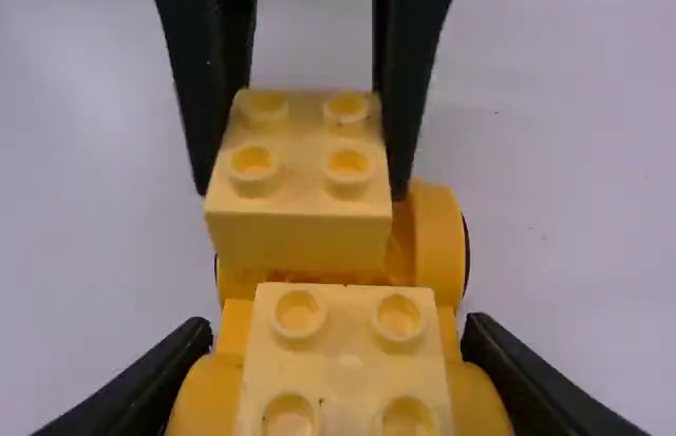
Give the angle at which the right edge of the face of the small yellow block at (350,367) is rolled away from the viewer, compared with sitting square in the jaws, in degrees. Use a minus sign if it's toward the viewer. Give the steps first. Normal (right, down, forward): [0.00, -0.61, -0.80]
Line between the fingertips: [1.00, -0.01, -0.01]
Result: 1
